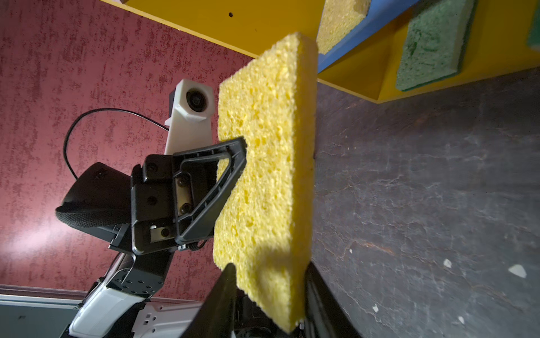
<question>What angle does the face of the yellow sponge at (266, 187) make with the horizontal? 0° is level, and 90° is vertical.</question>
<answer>27°</answer>
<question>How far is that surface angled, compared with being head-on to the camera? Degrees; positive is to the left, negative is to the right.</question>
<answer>53</answer>
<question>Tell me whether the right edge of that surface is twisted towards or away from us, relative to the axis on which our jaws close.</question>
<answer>towards</answer>
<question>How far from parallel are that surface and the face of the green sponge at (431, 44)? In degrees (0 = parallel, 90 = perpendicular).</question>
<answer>28°</answer>
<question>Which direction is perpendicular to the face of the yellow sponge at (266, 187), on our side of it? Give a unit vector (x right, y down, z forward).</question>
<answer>(-0.78, -0.01, -0.62)</answer>
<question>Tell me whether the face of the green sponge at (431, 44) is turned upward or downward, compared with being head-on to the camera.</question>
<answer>up</answer>
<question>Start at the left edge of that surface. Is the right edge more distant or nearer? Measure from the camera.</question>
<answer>nearer</answer>
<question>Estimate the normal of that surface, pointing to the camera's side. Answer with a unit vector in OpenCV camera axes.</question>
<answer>(-0.96, -0.21, -0.21)</answer>
